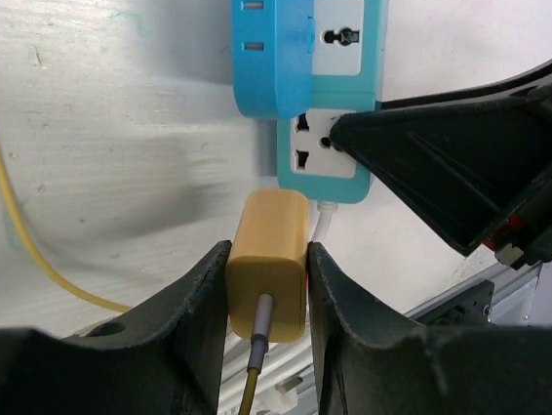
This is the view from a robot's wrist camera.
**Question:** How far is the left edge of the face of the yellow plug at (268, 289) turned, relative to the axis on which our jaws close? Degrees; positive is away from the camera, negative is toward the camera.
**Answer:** 3

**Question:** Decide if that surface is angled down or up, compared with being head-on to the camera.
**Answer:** down

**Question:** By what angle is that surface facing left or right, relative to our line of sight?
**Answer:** 7° left

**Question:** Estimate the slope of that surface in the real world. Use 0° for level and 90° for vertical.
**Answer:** 41°

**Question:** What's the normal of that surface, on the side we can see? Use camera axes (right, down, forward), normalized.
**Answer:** x=-0.08, y=0.38, z=-0.92

